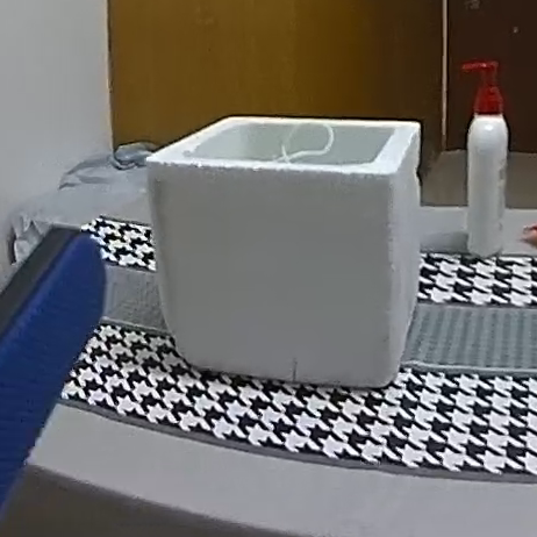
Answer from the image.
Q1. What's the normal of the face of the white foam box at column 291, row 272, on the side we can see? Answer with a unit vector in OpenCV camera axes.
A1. x=-0.27, y=0.37, z=-0.89

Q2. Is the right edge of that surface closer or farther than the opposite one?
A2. closer

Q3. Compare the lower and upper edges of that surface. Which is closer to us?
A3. upper

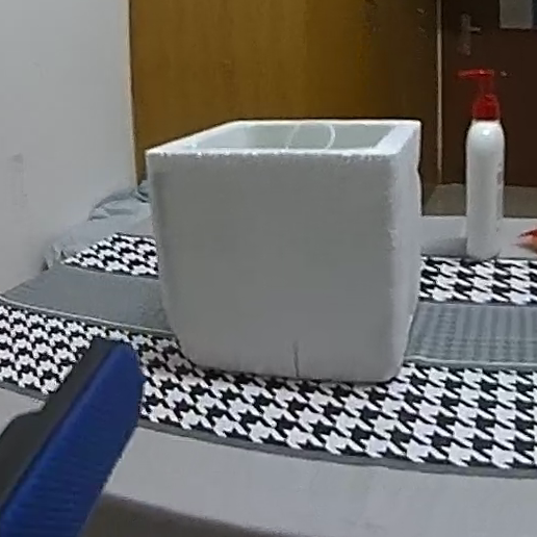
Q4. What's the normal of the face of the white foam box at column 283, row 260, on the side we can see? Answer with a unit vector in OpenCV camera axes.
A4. x=-0.29, y=0.34, z=-0.90

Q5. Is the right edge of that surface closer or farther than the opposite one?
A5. closer

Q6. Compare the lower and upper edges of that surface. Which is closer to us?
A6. upper

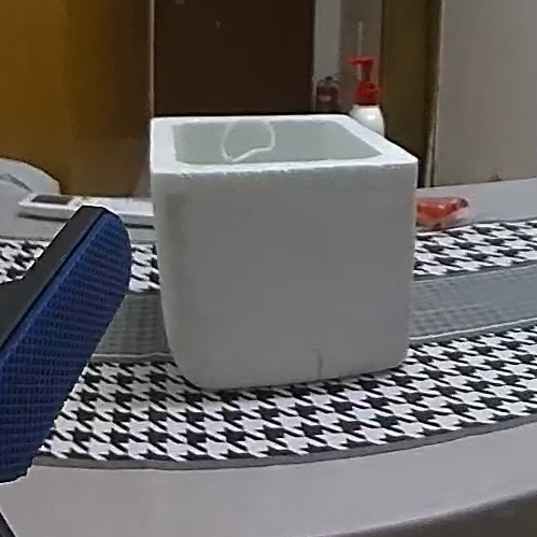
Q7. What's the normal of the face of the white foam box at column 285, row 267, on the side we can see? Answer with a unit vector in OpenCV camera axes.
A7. x=0.19, y=0.40, z=-0.90

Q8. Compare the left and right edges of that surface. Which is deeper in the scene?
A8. right

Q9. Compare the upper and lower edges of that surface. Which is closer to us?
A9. upper

